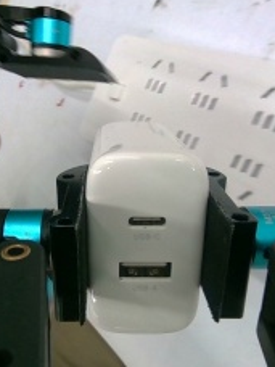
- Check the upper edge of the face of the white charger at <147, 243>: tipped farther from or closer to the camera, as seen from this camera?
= closer to the camera
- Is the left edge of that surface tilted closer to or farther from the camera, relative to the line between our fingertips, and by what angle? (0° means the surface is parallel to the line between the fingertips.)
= 2 degrees farther from the camera
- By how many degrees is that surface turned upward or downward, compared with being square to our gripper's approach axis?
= 2 degrees upward
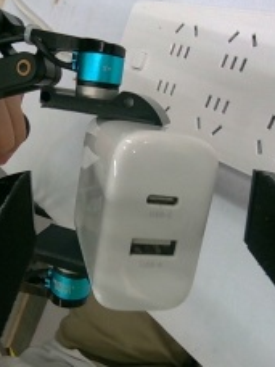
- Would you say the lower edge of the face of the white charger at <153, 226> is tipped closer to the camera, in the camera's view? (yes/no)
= no
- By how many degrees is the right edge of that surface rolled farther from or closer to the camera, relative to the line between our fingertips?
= 5 degrees farther from the camera
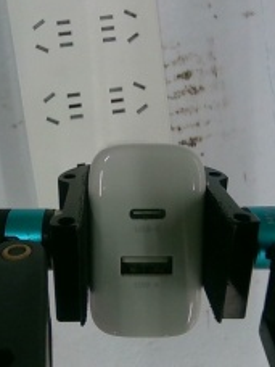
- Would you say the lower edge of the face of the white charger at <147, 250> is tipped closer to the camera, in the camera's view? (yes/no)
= no
